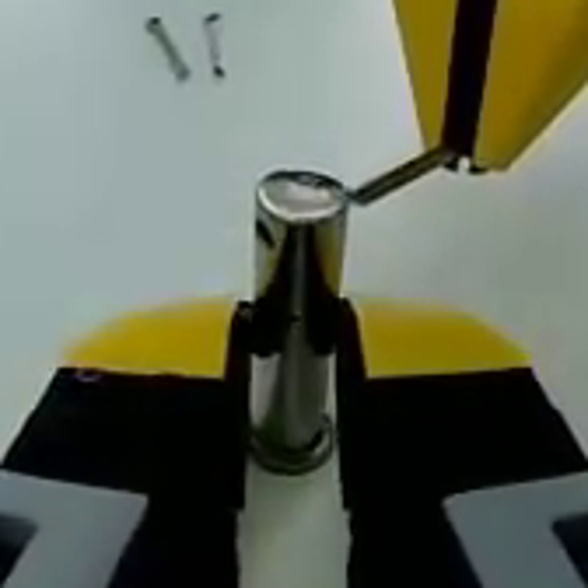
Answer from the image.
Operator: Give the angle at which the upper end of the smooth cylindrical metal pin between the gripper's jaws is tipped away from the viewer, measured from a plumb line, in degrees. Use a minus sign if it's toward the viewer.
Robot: 3
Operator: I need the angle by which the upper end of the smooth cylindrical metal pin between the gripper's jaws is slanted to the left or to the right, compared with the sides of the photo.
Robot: right by 3 deg
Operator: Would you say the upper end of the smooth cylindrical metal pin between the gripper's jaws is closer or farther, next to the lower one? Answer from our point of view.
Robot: closer
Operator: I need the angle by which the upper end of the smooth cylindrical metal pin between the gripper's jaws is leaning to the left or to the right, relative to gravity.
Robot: left by 1 deg
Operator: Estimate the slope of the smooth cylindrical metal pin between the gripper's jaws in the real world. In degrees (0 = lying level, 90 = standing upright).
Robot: 87 deg
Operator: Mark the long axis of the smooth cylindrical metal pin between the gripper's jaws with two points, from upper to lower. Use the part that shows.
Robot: x=301, y=172 and x=284, y=469
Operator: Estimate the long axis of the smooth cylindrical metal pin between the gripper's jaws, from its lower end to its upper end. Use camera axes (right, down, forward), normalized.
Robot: (0.04, -0.75, -0.66)
